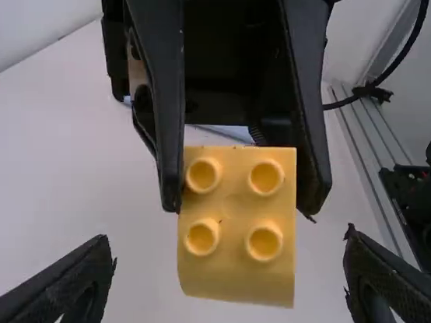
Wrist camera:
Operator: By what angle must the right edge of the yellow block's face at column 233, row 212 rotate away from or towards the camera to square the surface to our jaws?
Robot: Turn it 6 degrees away from the camera.
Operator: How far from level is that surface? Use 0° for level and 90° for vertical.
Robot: 54 degrees.
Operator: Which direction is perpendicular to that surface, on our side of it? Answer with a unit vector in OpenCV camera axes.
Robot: x=-0.14, y=0.01, z=-0.99
